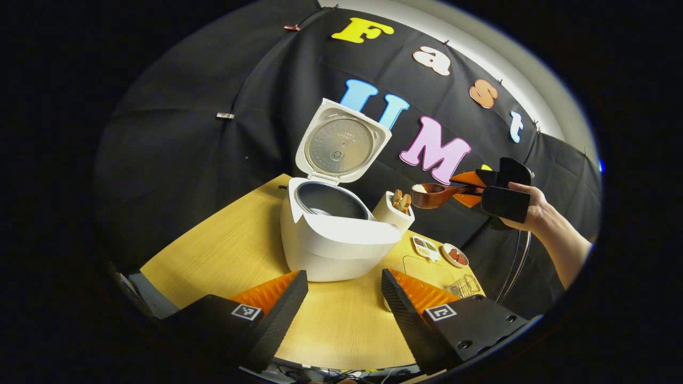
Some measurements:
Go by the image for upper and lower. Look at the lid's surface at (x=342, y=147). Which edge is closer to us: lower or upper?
Upper.
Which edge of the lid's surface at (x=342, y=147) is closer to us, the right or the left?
Left.
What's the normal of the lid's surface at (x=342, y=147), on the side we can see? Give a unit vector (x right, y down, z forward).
[0.26, 0.60, -0.75]
